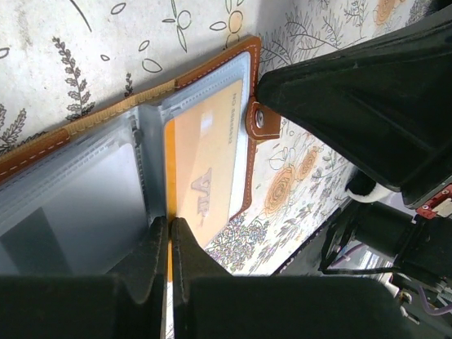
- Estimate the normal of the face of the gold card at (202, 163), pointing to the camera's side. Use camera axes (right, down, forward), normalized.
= x=0.85, y=0.34, z=-0.41
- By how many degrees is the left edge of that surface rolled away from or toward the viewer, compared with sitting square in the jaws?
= 51 deg toward the viewer
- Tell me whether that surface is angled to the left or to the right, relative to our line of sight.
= to the right
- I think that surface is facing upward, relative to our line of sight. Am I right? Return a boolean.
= false
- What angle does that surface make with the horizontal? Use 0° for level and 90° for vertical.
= 6 deg
